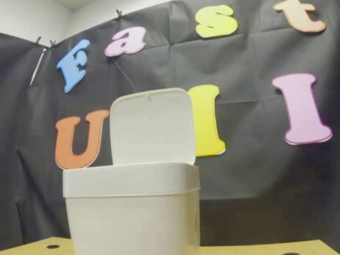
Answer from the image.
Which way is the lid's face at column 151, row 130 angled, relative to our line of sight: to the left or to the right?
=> left
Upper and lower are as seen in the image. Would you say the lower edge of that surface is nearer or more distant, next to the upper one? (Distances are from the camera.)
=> nearer
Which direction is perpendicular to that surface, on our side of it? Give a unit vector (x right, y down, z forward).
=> [-0.29, -0.17, -0.94]
